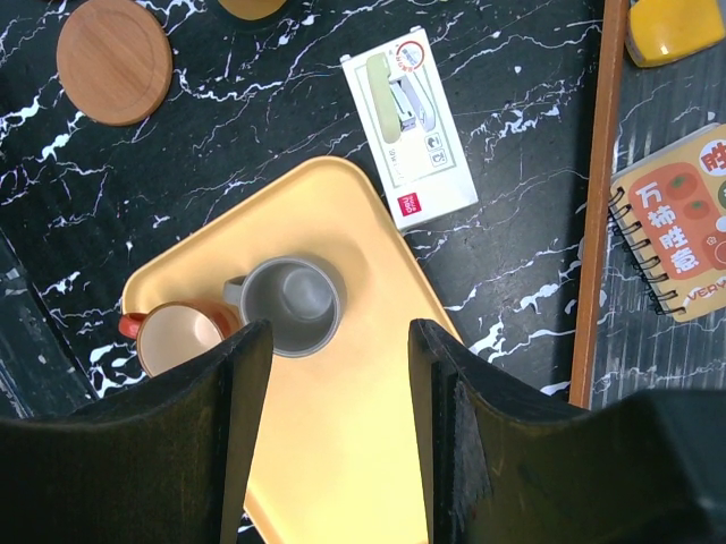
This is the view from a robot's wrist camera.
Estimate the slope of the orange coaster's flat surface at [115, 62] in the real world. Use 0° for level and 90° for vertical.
0 deg.
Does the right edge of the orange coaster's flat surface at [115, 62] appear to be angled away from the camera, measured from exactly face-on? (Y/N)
N
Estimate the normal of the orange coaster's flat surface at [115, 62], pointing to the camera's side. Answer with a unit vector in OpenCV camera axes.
[-0.14, 0.14, -0.98]
